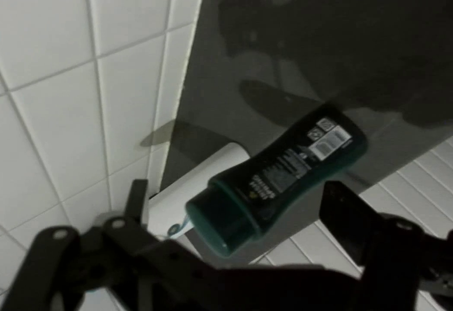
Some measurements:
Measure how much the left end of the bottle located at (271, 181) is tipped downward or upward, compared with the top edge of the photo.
37 degrees downward
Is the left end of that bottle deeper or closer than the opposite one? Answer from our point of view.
closer
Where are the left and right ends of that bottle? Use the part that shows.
(199, 235) and (351, 120)
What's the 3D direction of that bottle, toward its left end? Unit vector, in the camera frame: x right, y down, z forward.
x=-0.72, y=0.48, z=-0.50
